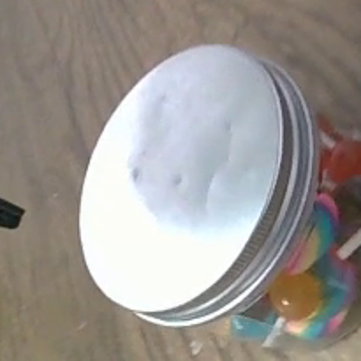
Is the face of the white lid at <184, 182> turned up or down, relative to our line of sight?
up

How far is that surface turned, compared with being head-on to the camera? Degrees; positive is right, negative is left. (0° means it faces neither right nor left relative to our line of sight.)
-46

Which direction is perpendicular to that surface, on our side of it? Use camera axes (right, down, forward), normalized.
x=-0.68, y=-0.32, z=-0.66

